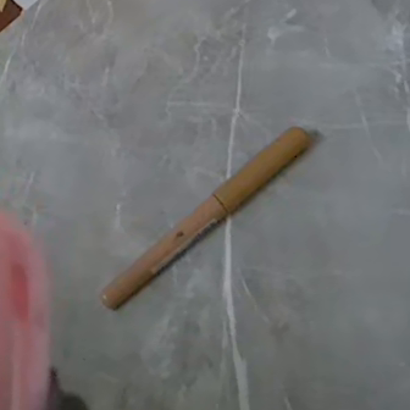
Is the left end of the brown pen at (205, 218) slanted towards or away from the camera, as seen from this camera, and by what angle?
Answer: 6 degrees towards
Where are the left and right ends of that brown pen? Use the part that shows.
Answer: (104, 304) and (306, 130)
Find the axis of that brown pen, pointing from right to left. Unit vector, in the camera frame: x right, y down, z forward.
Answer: (-0.77, 0.63, -0.11)
